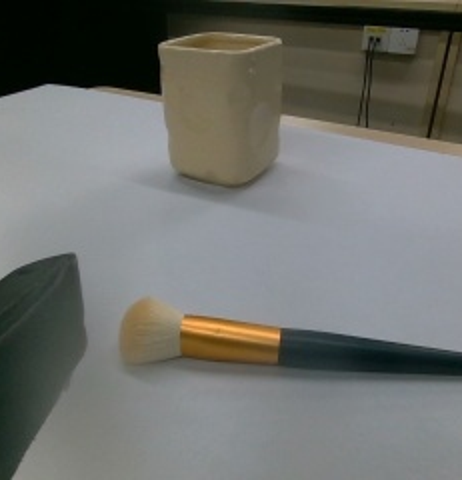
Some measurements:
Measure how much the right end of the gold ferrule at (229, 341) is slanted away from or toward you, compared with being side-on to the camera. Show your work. Ends: right (278, 349); left (179, 332)
Axis, left to right (right, down, forward): (0.98, 0.16, -0.11)
Result: 4 deg toward
